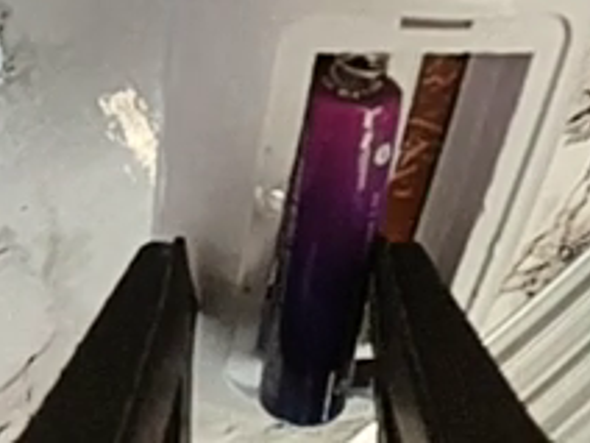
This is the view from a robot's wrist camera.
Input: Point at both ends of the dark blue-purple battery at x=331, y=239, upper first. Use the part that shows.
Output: x=360, y=54 and x=299, y=424
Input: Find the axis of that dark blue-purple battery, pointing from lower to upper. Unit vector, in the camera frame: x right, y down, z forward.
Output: [0.10, -0.80, -0.59]
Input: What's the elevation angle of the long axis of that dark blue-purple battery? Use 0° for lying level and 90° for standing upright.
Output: 4 degrees
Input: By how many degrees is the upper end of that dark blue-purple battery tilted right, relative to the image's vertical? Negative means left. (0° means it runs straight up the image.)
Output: 9
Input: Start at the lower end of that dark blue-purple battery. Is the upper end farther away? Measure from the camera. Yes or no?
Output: no
